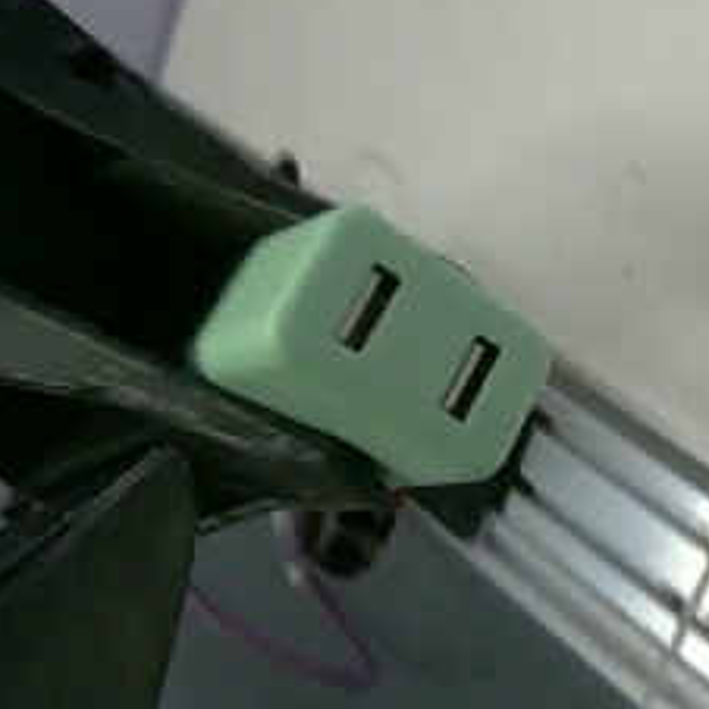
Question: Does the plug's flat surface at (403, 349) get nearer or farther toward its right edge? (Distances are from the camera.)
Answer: Farther.

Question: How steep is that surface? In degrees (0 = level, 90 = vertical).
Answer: 71 deg.

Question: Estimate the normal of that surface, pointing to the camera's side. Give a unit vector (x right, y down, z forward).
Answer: x=0.33, y=-0.01, z=-0.95

